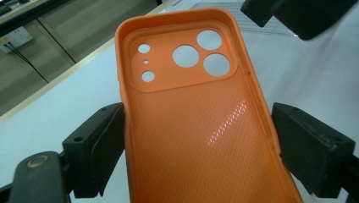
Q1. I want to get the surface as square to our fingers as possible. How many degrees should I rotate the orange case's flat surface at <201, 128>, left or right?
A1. 0 degrees

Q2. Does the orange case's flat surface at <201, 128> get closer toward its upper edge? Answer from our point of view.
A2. No

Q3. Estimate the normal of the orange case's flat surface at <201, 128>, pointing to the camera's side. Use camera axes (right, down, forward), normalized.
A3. (0.00, -0.34, -0.94)

